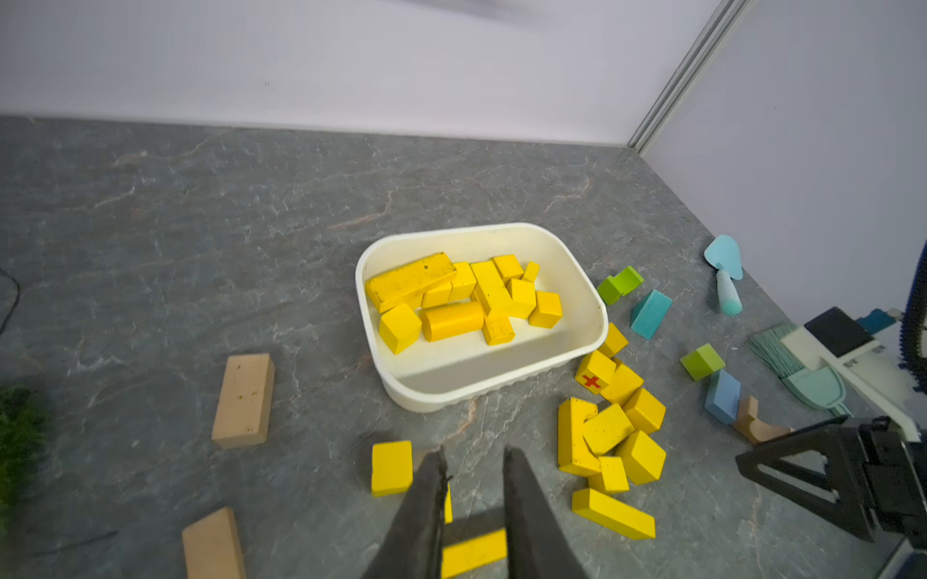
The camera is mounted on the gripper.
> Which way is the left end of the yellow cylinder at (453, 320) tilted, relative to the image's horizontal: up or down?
Down.
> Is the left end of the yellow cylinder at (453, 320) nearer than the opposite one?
Yes.
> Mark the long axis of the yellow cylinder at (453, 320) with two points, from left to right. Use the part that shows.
(422, 327) and (483, 314)
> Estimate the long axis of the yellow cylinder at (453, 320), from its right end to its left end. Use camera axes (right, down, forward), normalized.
(-0.89, 0.14, -0.44)
